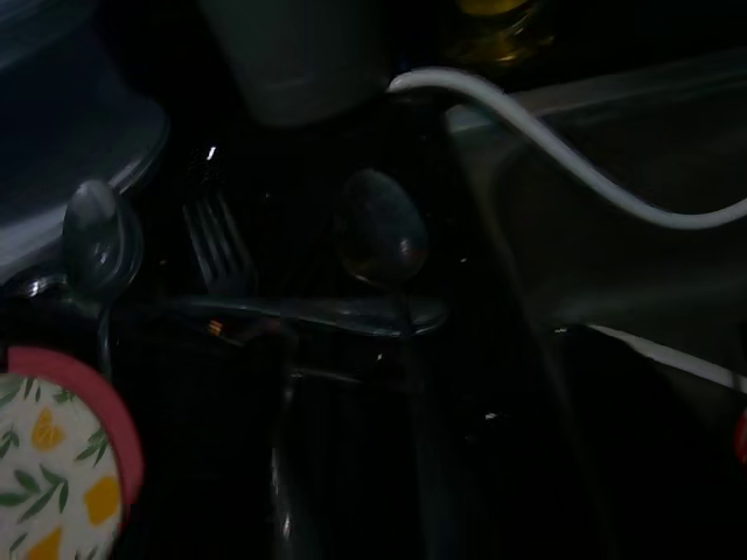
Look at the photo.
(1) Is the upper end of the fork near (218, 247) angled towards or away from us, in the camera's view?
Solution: Away from us
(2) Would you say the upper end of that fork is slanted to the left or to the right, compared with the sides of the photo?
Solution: To the left
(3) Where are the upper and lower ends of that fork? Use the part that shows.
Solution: (200, 196) and (237, 297)
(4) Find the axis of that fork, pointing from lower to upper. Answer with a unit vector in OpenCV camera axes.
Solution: x=-0.43, y=-0.69, z=0.59
